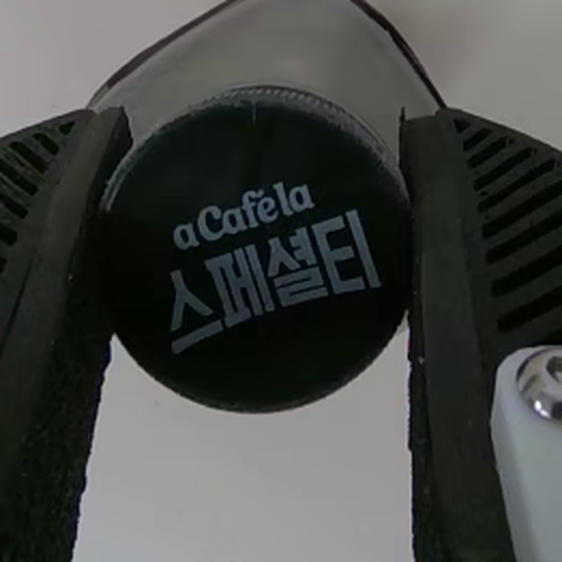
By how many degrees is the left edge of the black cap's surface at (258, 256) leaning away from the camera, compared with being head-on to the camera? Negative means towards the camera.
7
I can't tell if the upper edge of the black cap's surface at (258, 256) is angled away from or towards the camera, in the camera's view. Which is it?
towards
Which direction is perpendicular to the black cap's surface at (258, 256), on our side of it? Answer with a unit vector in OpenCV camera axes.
(-0.09, 0.40, -0.91)
